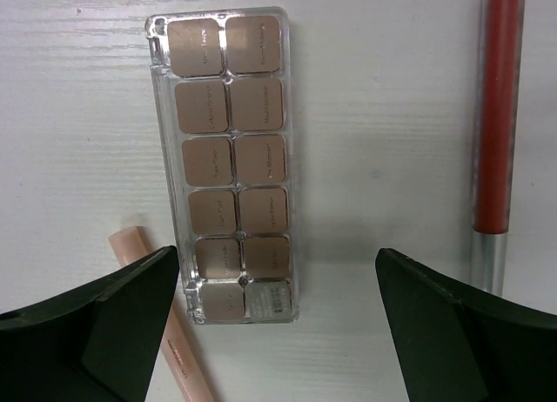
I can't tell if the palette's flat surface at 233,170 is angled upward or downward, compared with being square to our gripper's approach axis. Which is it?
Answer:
Up
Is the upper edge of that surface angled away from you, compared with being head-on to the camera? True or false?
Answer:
False
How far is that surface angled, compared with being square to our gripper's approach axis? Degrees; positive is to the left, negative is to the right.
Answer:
3
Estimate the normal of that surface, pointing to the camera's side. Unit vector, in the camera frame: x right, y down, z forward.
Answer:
(-0.06, 0.29, -0.96)
